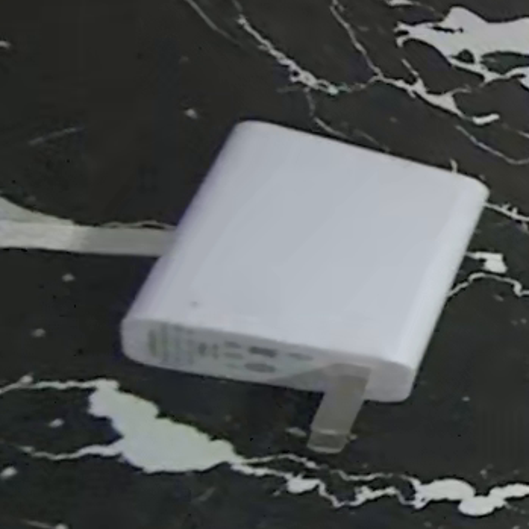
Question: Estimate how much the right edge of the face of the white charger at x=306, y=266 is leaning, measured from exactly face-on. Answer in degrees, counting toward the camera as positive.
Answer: 0

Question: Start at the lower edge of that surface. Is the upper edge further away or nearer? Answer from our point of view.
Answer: further away

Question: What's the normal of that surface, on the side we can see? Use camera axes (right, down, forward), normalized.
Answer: x=-0.01, y=-0.40, z=-0.92

